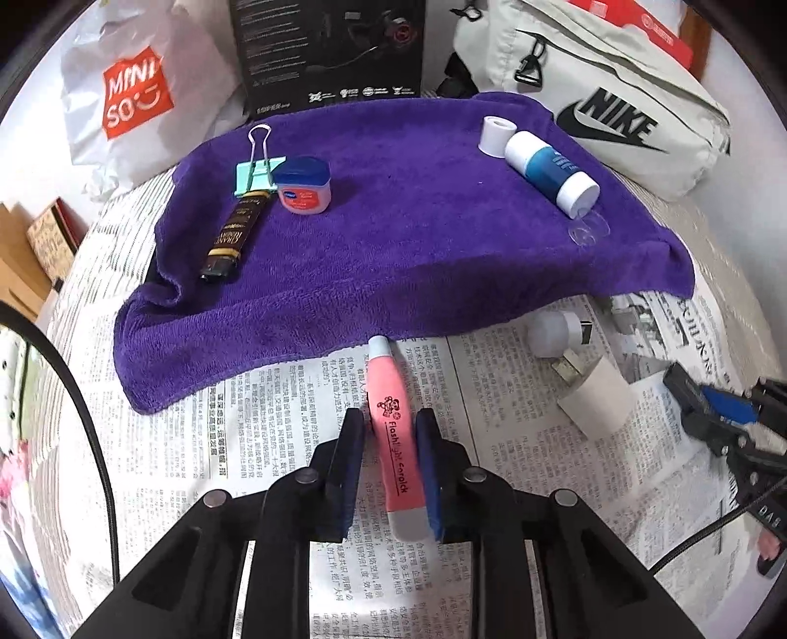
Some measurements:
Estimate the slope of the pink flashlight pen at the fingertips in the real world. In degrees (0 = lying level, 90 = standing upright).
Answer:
1°
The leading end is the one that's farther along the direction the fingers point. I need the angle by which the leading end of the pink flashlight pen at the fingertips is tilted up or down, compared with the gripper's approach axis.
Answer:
49° up
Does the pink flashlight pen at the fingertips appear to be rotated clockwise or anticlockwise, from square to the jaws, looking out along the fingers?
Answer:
anticlockwise
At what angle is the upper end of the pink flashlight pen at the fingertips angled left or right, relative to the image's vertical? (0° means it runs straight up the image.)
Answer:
10° left
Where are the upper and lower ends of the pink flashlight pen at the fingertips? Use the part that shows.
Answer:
column 378, row 335 and column 413, row 542
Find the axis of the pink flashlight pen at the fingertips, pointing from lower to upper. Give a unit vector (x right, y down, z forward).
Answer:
x=-0.17, y=-0.85, z=0.49
